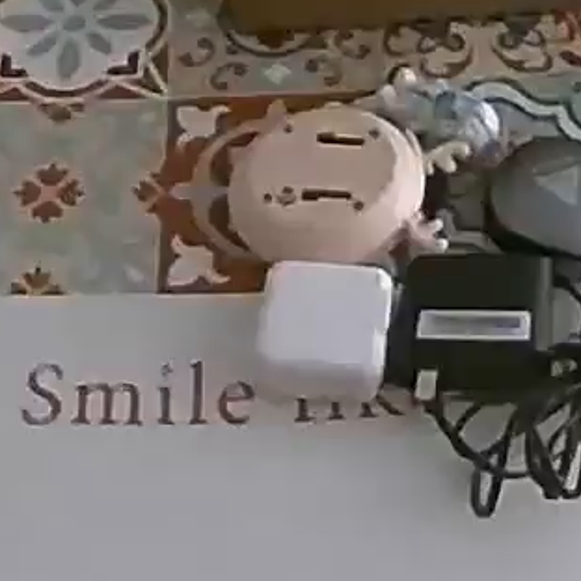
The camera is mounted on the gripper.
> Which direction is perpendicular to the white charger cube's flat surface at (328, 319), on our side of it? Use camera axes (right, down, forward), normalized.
x=-0.01, y=-0.46, z=-0.89
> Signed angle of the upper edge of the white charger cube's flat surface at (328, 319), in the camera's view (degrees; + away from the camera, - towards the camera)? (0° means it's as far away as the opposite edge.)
26
